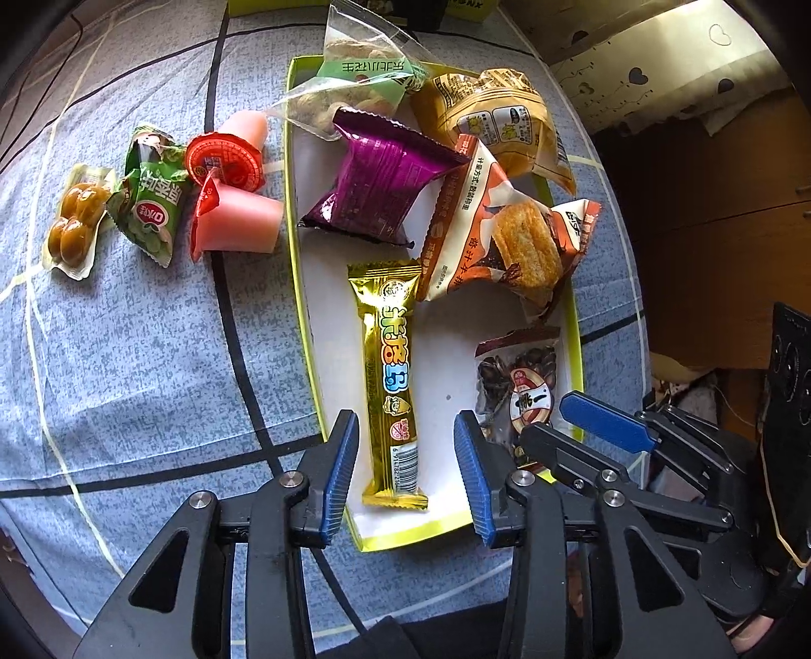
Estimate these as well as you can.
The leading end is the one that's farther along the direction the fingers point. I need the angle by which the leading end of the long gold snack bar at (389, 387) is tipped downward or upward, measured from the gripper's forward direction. Upward by 74 degrees
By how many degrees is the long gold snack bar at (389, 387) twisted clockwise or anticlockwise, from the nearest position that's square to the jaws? Anticlockwise by 4 degrees
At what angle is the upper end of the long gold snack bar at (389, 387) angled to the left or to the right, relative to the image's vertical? To the left by 4 degrees
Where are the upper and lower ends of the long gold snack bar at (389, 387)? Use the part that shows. (381, 262) and (398, 511)
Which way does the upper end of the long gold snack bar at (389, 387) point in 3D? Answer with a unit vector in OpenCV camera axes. x=-0.06, y=-1.00, z=0.04
